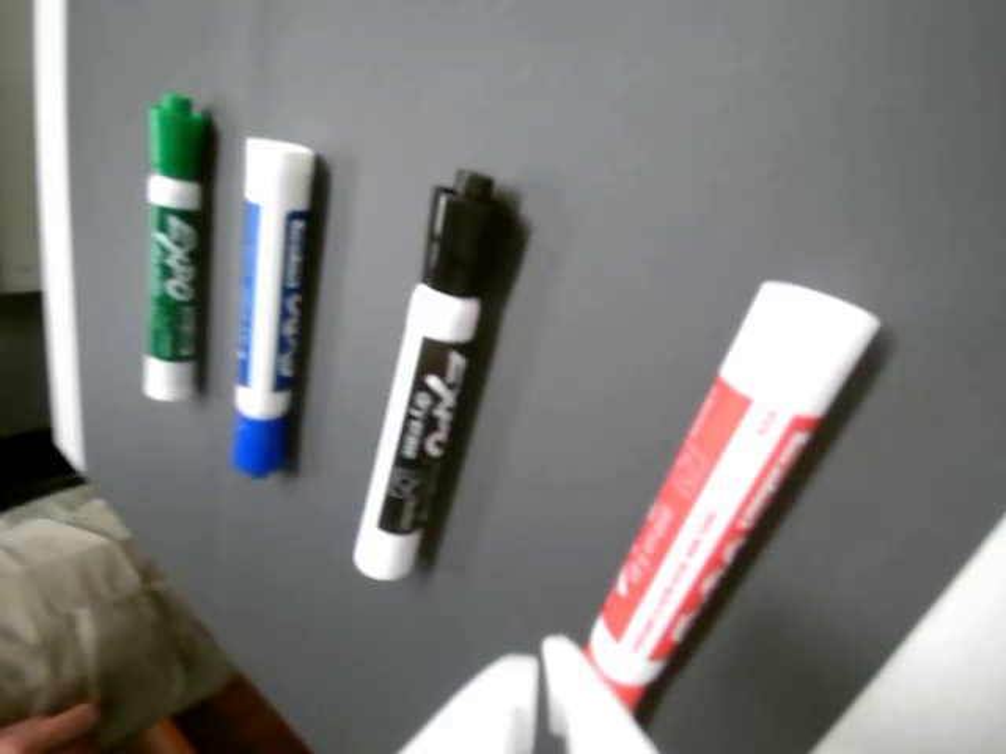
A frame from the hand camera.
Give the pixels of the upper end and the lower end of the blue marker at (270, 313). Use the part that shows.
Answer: (285, 142) and (256, 476)
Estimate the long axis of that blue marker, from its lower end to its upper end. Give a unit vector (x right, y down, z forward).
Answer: x=0.25, y=-0.89, z=-0.38
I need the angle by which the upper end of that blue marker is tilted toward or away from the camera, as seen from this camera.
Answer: toward the camera by 22°
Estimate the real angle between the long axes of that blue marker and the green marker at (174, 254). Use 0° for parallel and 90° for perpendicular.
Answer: 1°
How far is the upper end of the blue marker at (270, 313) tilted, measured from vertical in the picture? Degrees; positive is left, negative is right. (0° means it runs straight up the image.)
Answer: -5
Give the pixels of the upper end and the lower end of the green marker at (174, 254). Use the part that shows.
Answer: (179, 95) and (171, 399)
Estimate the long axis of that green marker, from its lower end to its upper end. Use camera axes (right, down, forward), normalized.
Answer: x=0.26, y=-0.89, z=-0.38
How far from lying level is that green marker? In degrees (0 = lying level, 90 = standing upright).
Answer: 1°
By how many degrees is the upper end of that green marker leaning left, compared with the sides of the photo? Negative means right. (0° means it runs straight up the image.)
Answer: -1
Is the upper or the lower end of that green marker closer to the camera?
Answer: the upper end
